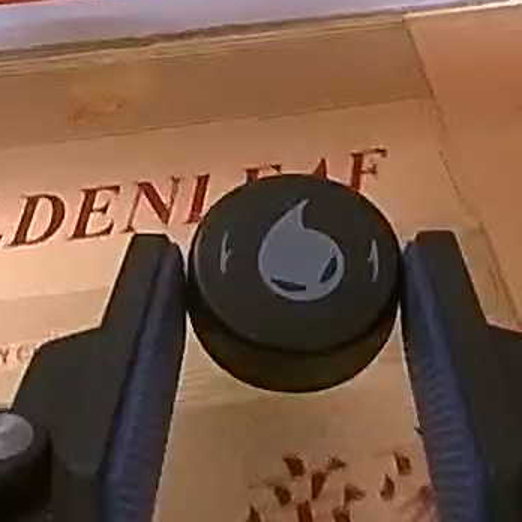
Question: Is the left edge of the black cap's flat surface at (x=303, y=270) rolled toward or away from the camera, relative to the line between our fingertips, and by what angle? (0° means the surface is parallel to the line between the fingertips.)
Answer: 0°

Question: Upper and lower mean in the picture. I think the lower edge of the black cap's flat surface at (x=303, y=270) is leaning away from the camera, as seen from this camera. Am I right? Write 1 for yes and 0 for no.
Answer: 0

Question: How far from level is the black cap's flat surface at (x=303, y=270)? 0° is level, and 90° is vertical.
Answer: 11°

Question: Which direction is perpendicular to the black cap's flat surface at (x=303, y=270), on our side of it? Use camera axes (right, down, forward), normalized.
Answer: [-0.01, -0.52, -0.85]

